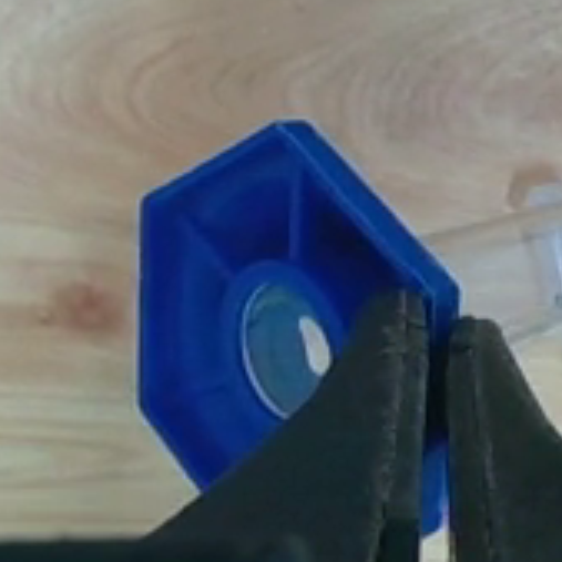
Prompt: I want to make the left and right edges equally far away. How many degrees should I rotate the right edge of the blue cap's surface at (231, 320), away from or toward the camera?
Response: Turn it away from the camera by 25 degrees

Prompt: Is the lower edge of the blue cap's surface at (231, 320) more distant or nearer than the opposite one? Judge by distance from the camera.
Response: More distant

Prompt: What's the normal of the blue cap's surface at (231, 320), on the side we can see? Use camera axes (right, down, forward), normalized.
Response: x=-0.39, y=0.18, z=-0.90

